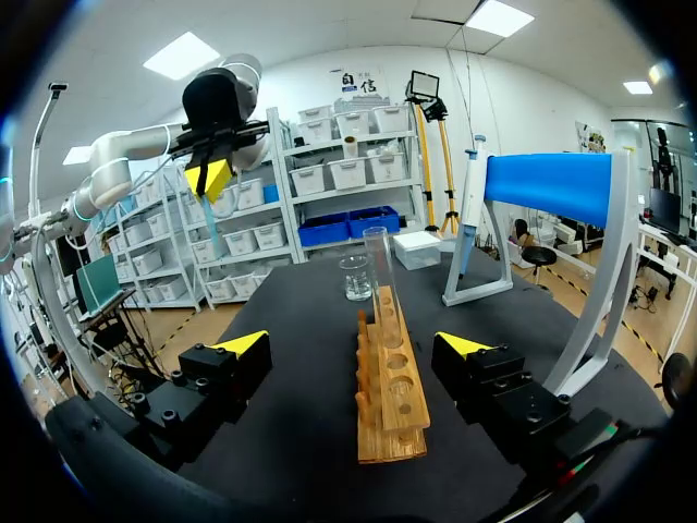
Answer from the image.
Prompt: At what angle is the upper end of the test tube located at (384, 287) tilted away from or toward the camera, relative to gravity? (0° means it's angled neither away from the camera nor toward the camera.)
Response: 1° away from the camera

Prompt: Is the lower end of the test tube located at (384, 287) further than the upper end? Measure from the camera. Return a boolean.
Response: true

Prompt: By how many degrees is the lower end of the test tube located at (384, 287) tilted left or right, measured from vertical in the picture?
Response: 11° right

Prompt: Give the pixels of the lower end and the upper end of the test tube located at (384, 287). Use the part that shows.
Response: (395, 348) and (373, 227)

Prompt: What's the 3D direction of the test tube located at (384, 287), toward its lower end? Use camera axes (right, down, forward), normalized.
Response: [0.22, 0.92, 0.32]

